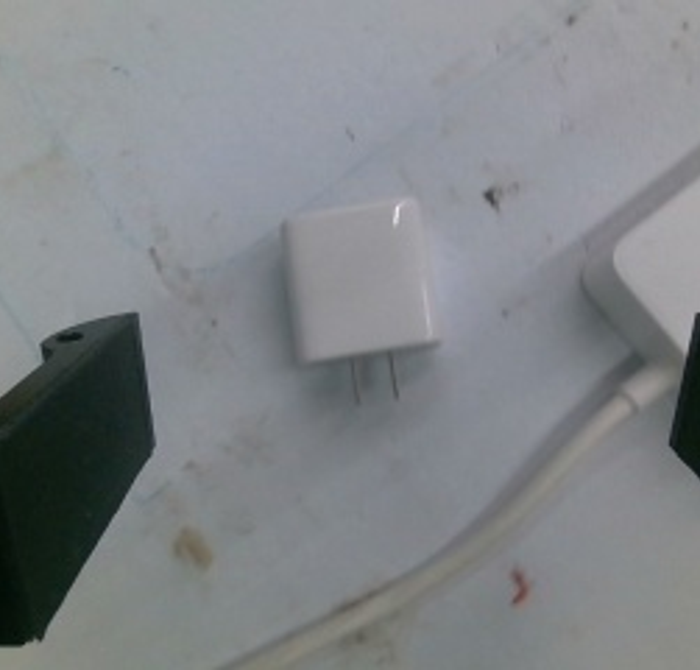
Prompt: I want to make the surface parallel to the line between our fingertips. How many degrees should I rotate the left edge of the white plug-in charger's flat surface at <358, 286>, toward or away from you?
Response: turn it toward me by 3 degrees

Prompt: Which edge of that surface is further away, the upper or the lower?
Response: upper

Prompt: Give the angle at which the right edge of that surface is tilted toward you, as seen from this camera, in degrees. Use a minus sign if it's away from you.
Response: 3

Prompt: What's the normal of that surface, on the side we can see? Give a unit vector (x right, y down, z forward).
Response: [-0.07, -0.13, -0.99]

